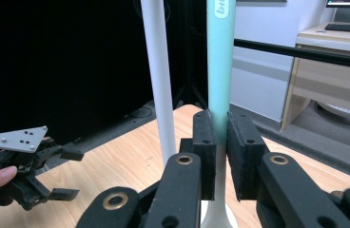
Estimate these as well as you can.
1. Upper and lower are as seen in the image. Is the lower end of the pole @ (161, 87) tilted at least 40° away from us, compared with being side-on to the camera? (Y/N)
N
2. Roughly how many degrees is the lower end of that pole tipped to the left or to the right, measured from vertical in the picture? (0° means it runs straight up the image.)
6° right.
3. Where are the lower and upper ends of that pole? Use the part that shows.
(170, 165) and (152, 0)
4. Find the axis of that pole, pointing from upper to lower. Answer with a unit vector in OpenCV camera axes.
x=0.07, y=0.84, z=0.53
